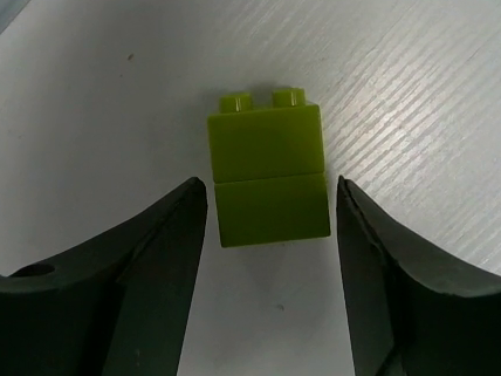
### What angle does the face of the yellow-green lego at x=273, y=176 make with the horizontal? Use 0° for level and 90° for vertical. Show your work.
Normal (right, down, forward): (-0.03, 0.20, -0.98)
Up: (-0.04, 0.23, -0.97)
Result: 2 degrees

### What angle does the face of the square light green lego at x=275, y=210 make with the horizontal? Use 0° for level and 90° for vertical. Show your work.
Normal (right, down, forward): (-0.04, 0.21, -0.98)
Up: (-0.04, 0.23, -0.97)
Result: 1 degree

